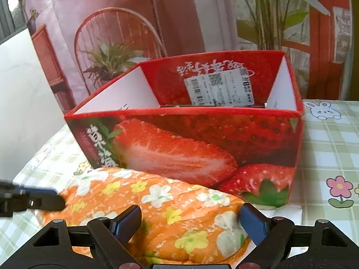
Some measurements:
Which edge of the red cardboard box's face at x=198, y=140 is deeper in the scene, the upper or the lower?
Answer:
the lower edge
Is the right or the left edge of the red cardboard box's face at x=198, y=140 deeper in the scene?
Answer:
the left edge
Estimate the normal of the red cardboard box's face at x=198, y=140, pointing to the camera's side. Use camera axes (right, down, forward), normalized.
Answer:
(-0.38, 0.58, -0.72)
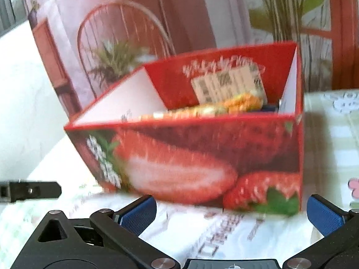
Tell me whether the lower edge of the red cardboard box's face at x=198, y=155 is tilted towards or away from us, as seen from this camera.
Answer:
away from us
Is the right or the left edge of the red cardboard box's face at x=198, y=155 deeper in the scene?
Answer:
the left edge
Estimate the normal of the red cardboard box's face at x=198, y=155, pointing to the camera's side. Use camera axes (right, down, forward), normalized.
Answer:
(-0.42, 0.59, -0.69)
